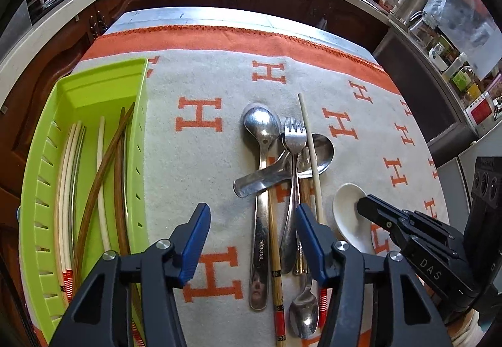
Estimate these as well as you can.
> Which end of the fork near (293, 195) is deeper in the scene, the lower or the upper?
upper
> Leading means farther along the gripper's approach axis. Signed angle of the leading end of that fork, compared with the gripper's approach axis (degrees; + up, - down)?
53
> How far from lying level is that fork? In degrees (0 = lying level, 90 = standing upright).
6°
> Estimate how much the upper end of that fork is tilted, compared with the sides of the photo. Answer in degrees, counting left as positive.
-4
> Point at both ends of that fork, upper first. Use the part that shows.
(295, 117) and (285, 273)
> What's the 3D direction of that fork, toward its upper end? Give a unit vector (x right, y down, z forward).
x=0.12, y=-0.94, z=0.31
